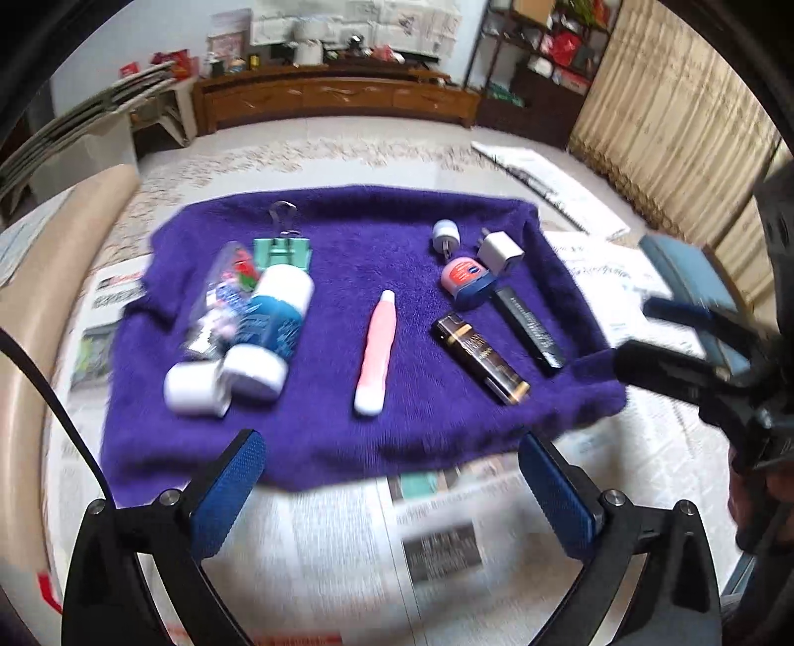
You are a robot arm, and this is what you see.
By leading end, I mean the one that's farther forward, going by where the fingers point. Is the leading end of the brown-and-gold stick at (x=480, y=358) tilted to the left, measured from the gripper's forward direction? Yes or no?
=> Yes.
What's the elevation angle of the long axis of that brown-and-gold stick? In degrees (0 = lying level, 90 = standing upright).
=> 1°.
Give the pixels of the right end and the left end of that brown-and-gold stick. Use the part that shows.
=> (x=521, y=400) and (x=438, y=318)
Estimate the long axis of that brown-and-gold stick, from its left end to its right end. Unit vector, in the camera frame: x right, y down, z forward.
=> [0.66, 0.66, -0.36]
